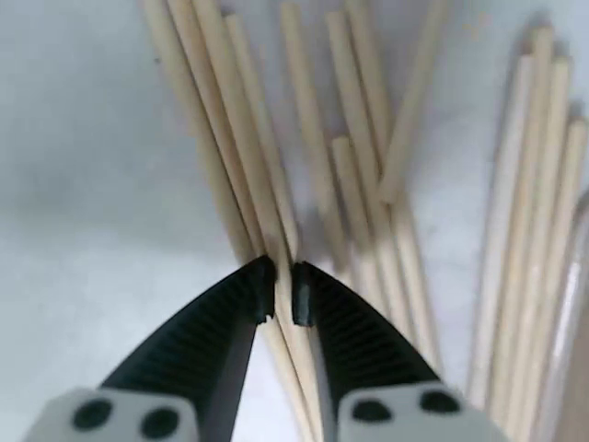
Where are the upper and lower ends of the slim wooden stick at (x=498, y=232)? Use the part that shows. (x=523, y=55) and (x=473, y=406)
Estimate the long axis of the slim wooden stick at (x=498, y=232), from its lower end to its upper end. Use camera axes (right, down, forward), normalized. x=-0.08, y=-0.89, z=-0.45
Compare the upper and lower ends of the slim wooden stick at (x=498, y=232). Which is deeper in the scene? the lower end
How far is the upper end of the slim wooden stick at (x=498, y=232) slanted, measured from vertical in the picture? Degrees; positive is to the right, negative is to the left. 8
